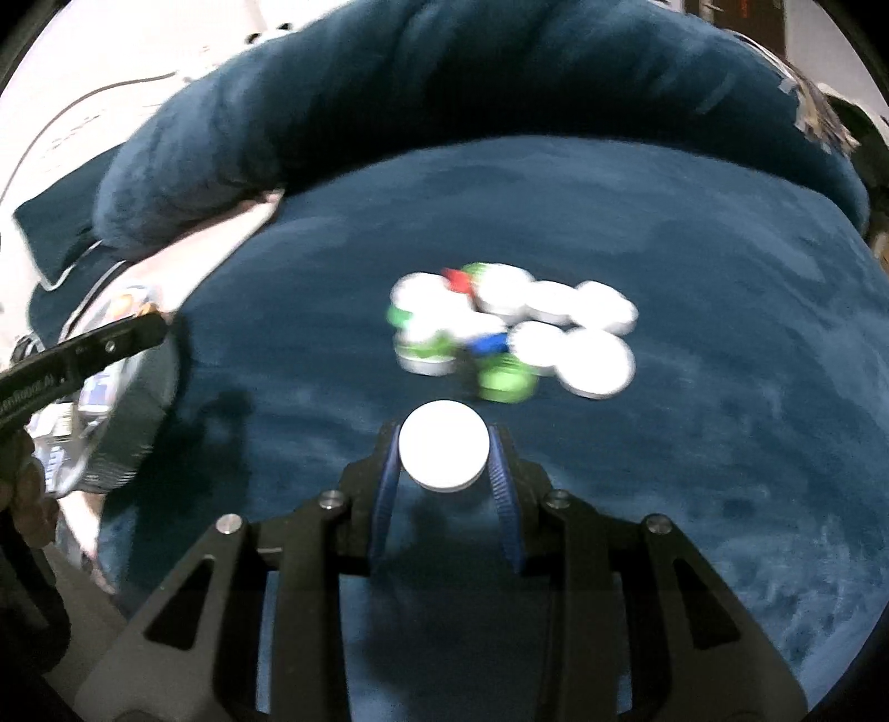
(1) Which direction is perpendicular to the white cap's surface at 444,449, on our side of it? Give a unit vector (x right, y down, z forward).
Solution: (-0.04, -0.50, -0.87)
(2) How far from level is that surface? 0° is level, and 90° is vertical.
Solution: 11°
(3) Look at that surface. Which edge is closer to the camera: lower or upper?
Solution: lower
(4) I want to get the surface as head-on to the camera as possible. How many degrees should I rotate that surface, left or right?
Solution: turn it right by 2°
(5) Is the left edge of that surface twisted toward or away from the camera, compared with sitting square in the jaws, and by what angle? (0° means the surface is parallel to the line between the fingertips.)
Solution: away by 3°
